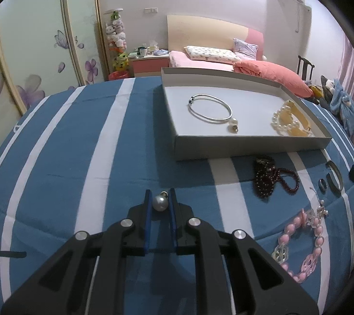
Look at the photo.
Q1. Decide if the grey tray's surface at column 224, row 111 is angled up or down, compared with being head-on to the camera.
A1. Up

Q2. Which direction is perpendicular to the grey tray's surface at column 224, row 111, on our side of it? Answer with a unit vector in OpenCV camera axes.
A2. x=0.06, y=-0.62, z=-0.78

